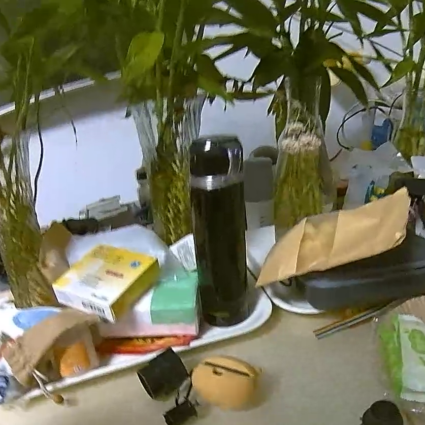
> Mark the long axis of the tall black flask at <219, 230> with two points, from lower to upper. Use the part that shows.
<227, 326> and <216, 135>
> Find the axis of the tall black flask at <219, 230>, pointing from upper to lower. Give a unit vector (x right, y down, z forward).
x=0.08, y=0.94, z=0.33
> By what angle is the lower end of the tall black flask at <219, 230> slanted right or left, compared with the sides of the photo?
right by 3 deg
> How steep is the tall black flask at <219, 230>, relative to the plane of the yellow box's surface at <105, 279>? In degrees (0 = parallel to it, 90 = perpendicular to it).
81 deg
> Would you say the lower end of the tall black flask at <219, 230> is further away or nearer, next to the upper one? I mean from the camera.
further away
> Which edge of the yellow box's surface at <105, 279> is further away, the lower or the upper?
upper
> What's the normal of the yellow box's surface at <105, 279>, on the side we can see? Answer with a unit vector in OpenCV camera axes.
x=-0.07, y=-0.88, z=-0.47
